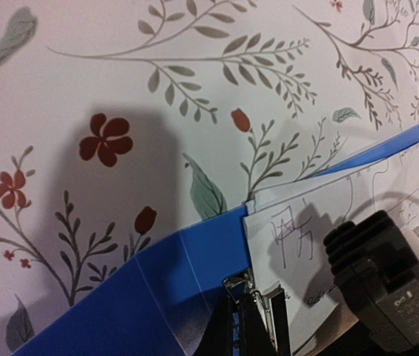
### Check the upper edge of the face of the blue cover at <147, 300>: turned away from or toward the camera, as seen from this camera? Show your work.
Normal (right, down, forward): (0.36, 0.10, -0.93)
Result: toward the camera

